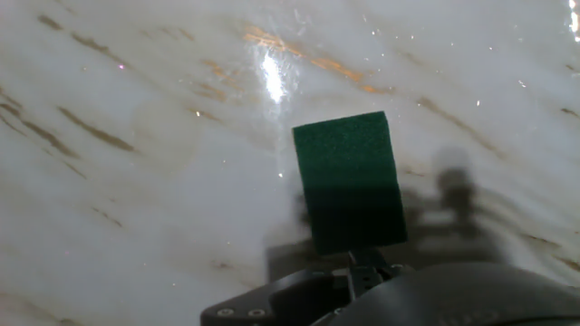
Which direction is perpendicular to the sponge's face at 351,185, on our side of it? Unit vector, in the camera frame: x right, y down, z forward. x=-0.04, y=0.08, z=-1.00
